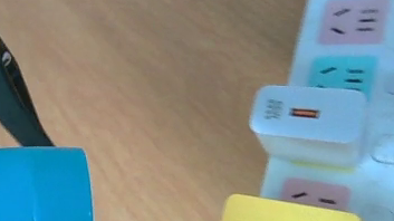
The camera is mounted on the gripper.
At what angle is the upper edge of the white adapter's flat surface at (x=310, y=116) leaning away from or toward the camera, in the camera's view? Away by 21°.
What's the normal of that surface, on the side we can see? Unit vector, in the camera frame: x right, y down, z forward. x=-0.27, y=-0.37, z=-0.89
